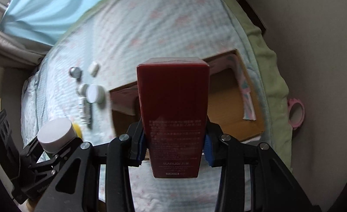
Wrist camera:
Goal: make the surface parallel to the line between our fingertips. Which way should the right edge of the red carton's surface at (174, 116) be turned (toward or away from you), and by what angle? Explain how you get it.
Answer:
Normal (right, down, forward): [-0.01, 0.42, -0.91]
Line between the fingertips: [1.00, 0.00, 0.00]
Result: turn it away from me by 1°
